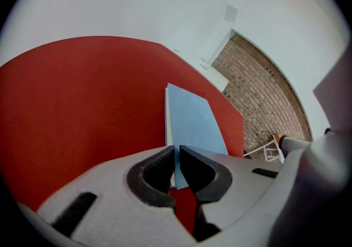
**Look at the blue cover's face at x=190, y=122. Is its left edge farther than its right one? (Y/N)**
N

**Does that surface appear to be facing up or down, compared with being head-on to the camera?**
up

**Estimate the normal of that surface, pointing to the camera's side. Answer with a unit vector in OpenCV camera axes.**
[0.47, -0.47, -0.75]

